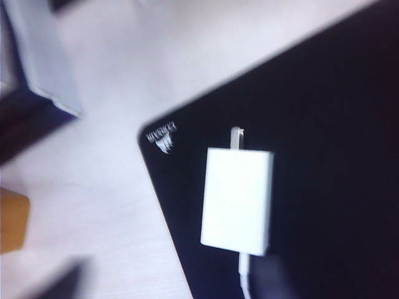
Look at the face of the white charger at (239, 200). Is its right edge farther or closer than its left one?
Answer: closer
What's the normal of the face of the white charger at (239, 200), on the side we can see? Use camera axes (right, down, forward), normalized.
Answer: x=-0.37, y=-0.08, z=-0.93
